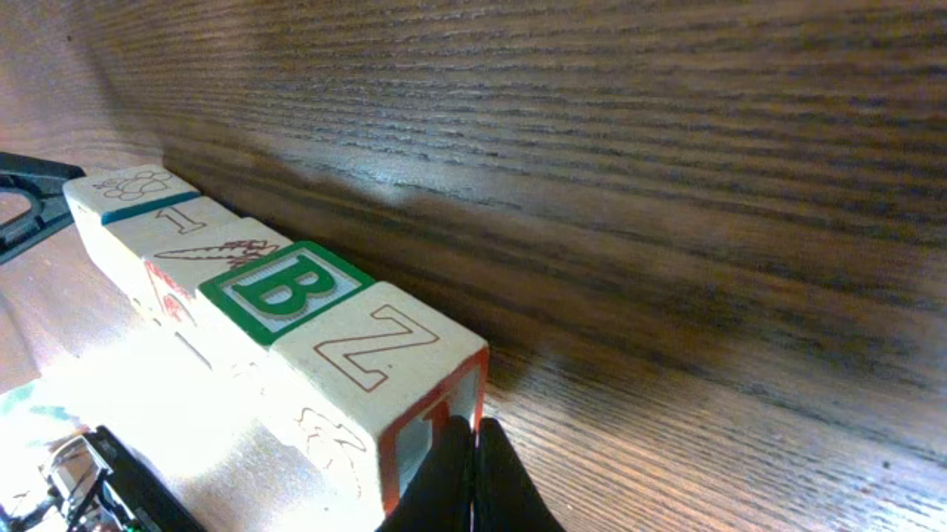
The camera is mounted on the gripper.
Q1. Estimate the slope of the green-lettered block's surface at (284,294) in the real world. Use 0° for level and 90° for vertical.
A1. 85°

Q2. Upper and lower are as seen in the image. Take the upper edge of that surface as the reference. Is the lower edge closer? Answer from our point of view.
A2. yep

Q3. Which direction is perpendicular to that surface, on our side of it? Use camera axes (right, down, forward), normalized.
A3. [0.03, -0.83, -0.56]

